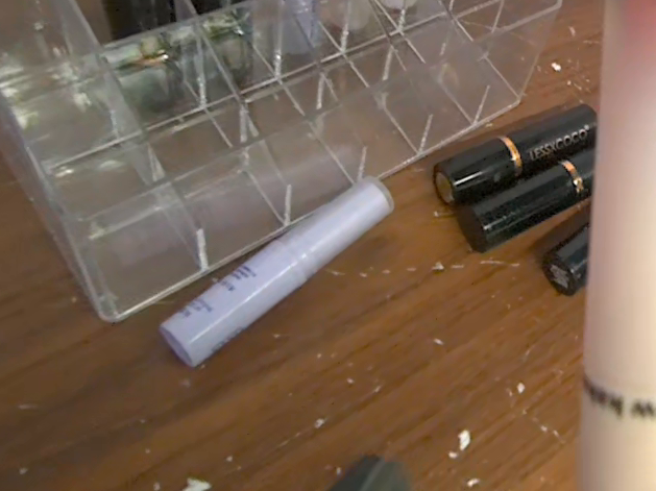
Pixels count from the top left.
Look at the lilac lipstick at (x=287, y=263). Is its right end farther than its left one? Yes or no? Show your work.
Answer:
Ends: right (x=386, y=188); left (x=172, y=351)
Axis, left to right (right, down, forward): [0.77, -0.58, 0.27]
Result: yes
